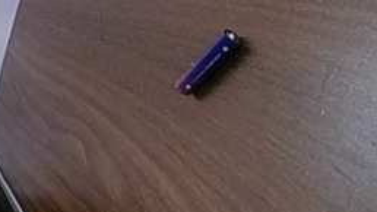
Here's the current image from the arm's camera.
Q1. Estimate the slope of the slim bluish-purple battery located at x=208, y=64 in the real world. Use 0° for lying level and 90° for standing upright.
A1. 2 degrees

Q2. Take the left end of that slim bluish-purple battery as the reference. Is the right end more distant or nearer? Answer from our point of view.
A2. nearer

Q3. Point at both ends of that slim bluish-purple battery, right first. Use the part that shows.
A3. x=237, y=36 and x=180, y=92

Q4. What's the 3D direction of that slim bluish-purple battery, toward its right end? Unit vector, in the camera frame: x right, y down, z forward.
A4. x=0.62, y=-0.60, z=-0.50

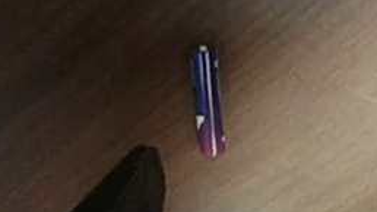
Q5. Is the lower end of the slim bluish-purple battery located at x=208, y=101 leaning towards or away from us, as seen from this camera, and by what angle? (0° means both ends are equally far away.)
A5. 13 degrees away from us

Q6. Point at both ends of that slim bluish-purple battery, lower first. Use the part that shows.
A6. x=212, y=157 and x=203, y=45

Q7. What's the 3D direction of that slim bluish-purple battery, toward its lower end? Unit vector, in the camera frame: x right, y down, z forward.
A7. x=0.07, y=0.97, z=0.23

